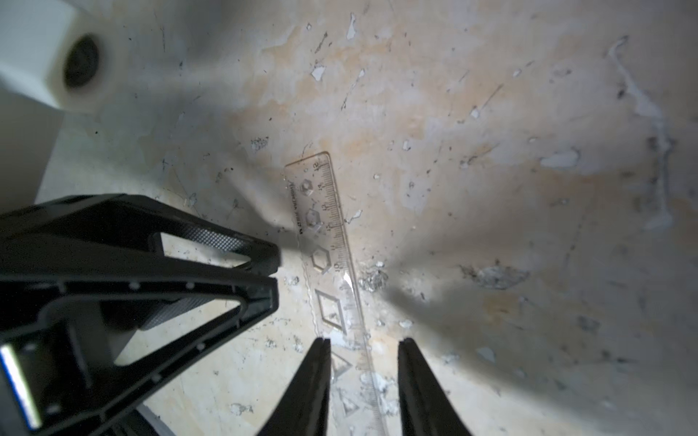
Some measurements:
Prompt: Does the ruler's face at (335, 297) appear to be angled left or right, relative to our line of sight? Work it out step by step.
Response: Normal (right, down, forward): [-0.47, 0.13, -0.88]
Result: left

